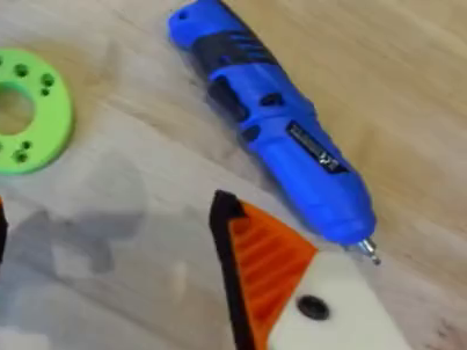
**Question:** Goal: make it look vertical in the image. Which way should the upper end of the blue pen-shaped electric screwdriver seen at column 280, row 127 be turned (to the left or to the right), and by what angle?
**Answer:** Turn it 36° to the right.

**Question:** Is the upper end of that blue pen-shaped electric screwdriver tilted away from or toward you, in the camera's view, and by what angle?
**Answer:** 2° away from me.

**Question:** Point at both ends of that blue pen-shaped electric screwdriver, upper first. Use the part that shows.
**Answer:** column 188, row 1 and column 379, row 263

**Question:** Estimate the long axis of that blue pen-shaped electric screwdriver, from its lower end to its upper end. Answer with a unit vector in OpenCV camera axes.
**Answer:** (-0.56, -0.83, 0.00)

